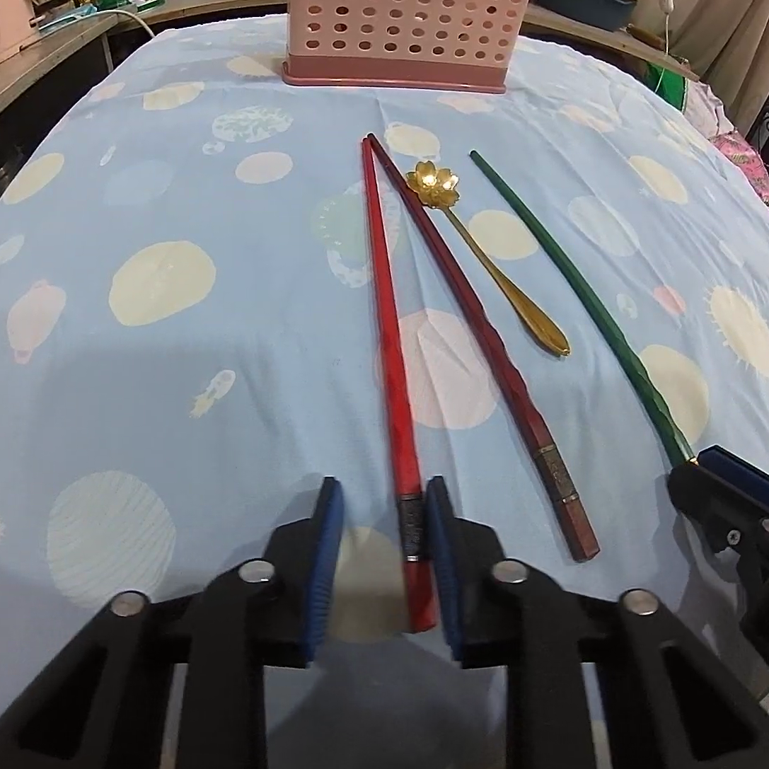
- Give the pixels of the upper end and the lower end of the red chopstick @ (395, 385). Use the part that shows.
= (364, 139) and (423, 631)
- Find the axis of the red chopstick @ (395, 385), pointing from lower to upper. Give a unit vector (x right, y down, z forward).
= x=-0.09, y=-0.87, z=0.49
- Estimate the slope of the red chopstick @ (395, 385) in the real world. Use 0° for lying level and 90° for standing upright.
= 1 degree
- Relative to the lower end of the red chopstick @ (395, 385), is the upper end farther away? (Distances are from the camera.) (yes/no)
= yes
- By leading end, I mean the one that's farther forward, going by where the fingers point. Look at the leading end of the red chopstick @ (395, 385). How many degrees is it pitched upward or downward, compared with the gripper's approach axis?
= up by 44 degrees
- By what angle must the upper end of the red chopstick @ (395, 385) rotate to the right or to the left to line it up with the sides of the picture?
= turn it right by 7 degrees
